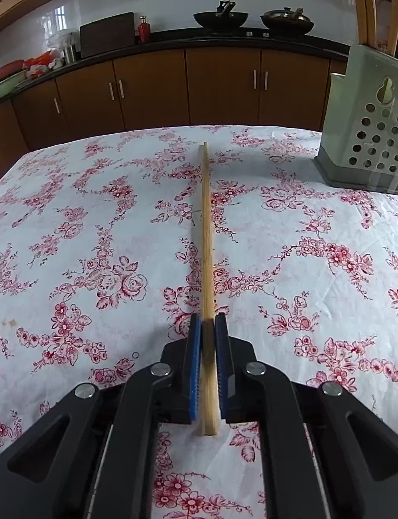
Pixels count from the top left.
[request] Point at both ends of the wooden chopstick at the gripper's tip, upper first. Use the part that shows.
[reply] (x=205, y=141) and (x=210, y=435)
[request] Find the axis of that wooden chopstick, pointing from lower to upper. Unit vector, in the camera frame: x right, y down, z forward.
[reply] [0.01, -0.78, 0.62]
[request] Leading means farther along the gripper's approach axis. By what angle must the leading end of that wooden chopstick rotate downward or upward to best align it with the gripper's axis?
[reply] Turn it downward by 36°.
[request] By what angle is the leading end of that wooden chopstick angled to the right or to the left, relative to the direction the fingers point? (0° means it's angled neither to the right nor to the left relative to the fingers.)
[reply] To the left by 1°.
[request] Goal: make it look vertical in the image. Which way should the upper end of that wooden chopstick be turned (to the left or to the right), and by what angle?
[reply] Turn it to the right by 1°.
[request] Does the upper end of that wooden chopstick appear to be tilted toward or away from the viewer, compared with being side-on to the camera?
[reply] Away from the viewer.
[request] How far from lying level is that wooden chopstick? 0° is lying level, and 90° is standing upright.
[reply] 0°.
